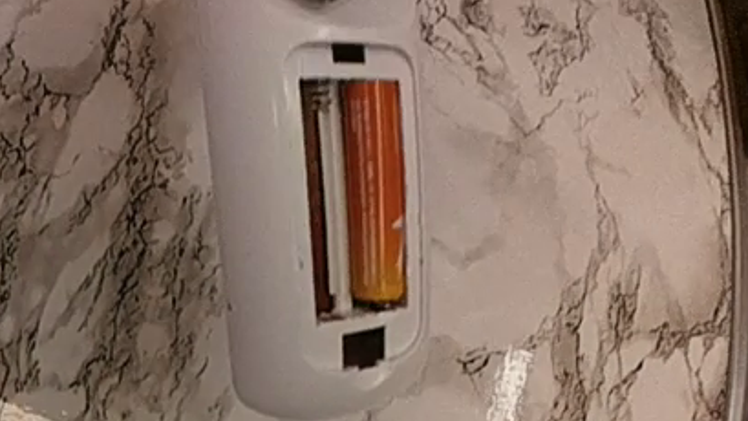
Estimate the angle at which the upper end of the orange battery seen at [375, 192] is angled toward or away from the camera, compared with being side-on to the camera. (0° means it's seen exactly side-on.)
4 degrees toward
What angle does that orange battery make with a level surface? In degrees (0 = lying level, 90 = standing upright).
34 degrees
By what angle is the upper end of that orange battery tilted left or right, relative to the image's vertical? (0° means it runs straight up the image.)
3 degrees left
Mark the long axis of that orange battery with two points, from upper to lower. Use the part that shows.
[368, 80] and [379, 304]
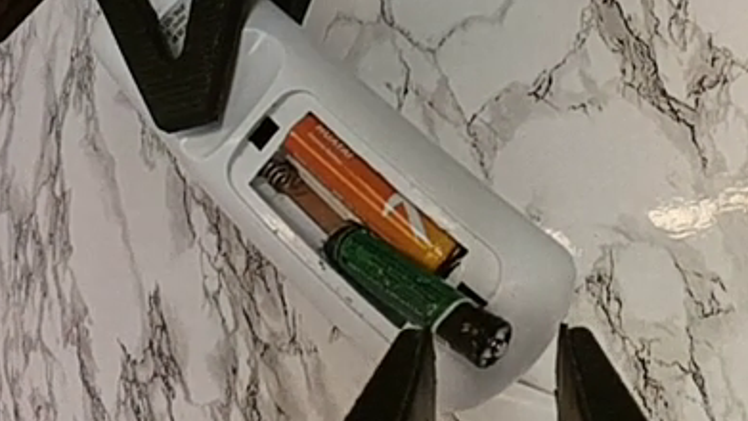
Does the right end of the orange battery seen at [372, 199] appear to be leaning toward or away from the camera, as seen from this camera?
toward
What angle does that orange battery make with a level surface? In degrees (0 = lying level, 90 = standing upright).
12 degrees
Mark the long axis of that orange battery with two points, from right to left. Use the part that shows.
[454, 267] and [292, 128]
